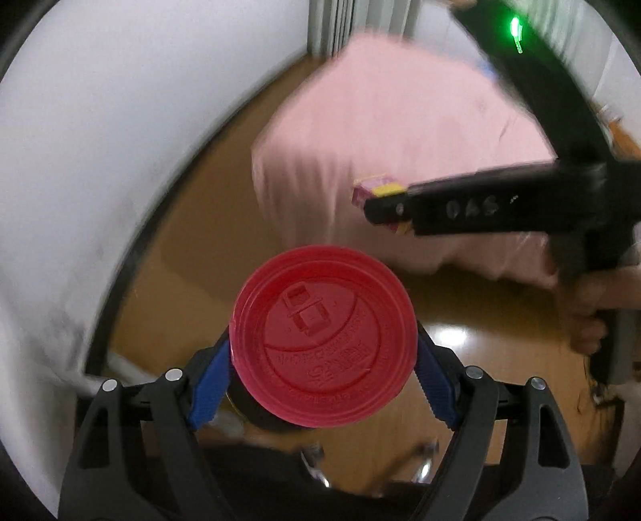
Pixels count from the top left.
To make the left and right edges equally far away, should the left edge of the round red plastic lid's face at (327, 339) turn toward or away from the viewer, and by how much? Turn it away from the viewer by 1 degree
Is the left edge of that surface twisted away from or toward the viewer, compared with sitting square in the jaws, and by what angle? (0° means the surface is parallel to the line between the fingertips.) Away by 1 degree
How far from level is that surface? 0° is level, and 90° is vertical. 12 degrees
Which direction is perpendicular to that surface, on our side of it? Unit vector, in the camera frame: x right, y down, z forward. [0.00, -0.28, -0.96]
